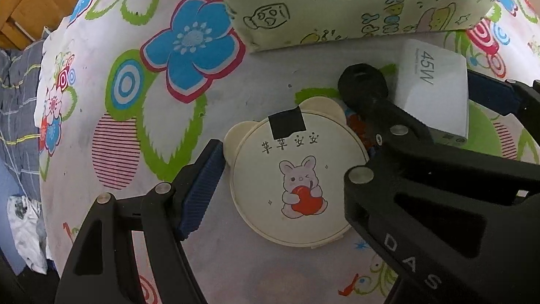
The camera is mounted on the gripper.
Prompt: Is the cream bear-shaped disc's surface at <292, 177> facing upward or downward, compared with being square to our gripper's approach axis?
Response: Up

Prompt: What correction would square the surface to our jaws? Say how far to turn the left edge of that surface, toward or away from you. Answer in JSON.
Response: {"turn": "toward", "degrees": 1}

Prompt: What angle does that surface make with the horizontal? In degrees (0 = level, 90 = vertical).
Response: 0 degrees

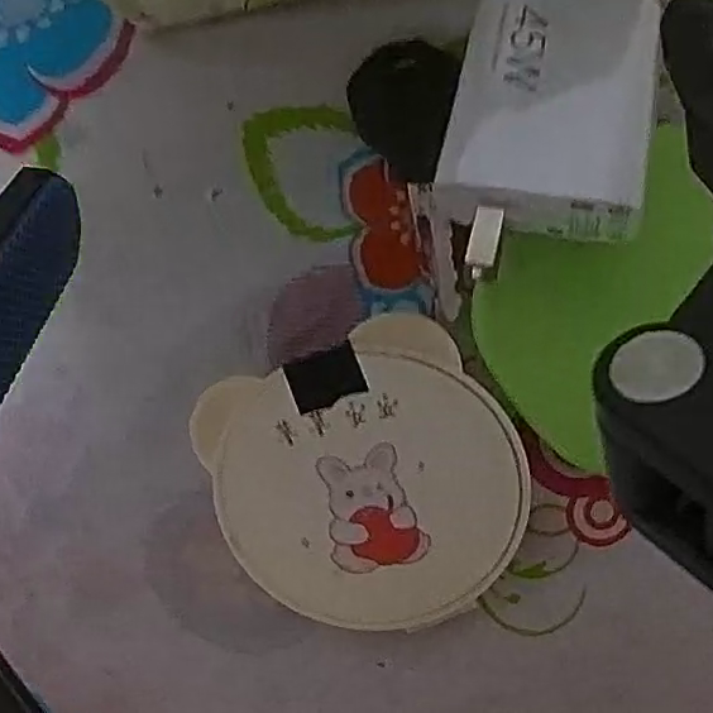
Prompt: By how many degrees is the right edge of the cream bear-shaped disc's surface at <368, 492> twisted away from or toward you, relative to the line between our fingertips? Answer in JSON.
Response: {"direction": "toward", "degrees": 5}

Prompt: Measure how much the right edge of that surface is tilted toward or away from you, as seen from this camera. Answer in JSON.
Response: {"direction": "toward", "degrees": 7}

